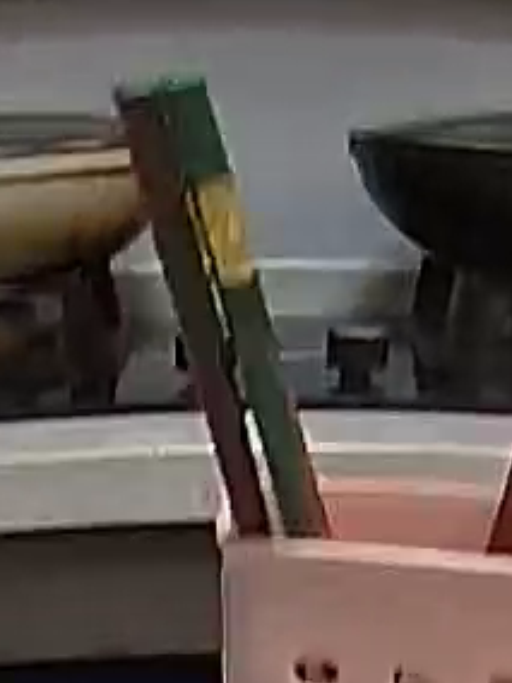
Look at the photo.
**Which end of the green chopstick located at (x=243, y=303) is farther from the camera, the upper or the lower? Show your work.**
Ends: upper (x=178, y=74); lower (x=305, y=538)
Axis, lower to upper (right, down, forward): x=-0.22, y=-0.90, z=-0.38
Result: Lower.

